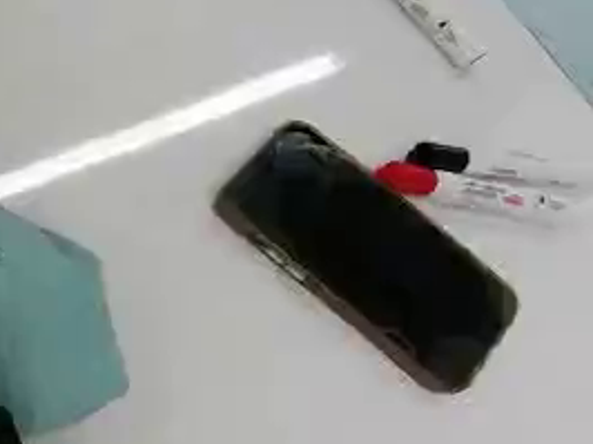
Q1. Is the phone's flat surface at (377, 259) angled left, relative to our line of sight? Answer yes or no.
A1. no

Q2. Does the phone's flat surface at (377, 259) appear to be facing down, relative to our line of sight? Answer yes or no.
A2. no

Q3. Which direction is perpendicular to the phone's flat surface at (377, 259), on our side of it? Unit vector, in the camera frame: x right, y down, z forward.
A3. x=0.54, y=-0.37, z=-0.75

